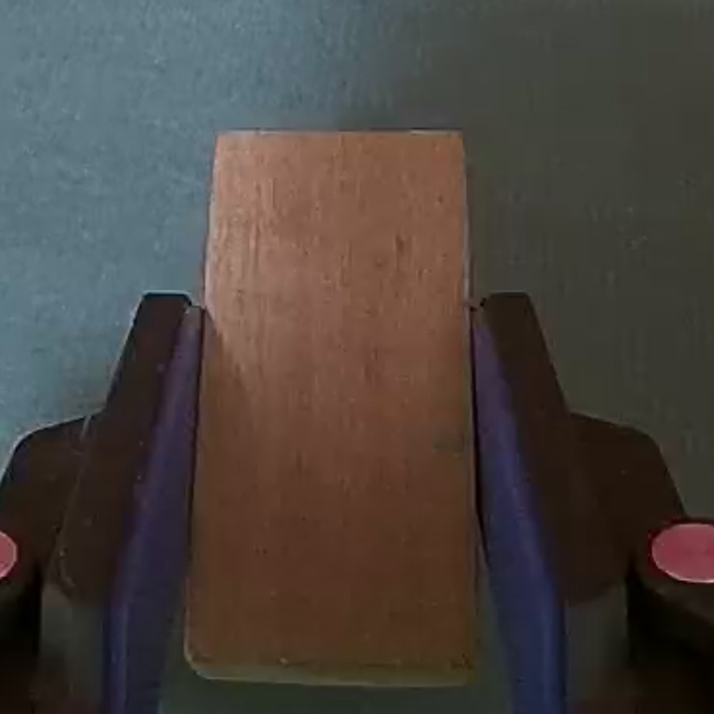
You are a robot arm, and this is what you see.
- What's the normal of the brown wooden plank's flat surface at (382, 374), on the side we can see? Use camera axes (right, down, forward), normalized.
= x=-0.03, y=-0.34, z=-0.94
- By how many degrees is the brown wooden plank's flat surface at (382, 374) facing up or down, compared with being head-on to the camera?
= 19° up
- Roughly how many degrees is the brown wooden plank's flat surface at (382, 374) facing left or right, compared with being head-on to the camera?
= 0°
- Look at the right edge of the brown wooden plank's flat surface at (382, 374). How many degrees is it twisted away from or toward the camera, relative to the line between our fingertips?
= 3° toward the camera
